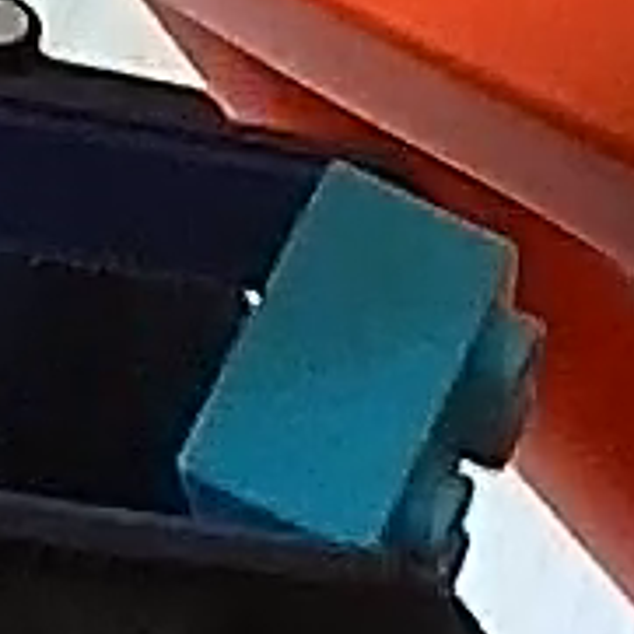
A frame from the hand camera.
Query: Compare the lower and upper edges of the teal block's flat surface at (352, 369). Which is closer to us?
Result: The lower edge
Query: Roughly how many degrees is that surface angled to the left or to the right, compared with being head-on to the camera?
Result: To the left by 4°
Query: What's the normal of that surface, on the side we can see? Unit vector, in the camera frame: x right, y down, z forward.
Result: (-0.07, -0.43, -0.90)
